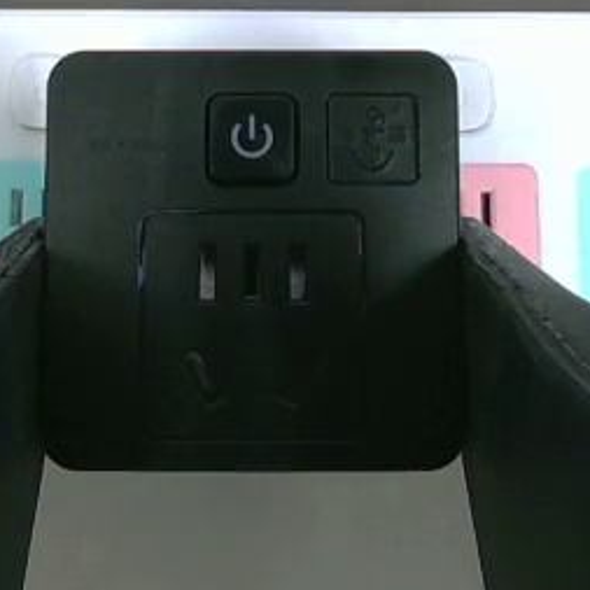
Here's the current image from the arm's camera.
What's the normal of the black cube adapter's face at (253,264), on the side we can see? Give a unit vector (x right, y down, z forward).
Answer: x=0.04, y=0.10, z=-0.99
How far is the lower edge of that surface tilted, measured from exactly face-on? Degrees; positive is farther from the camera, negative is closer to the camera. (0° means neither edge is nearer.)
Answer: 4
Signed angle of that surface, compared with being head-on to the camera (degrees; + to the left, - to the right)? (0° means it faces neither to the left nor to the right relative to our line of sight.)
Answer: 0
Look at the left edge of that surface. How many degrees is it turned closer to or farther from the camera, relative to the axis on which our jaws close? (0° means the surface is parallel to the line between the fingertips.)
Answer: closer to the camera by 1 deg
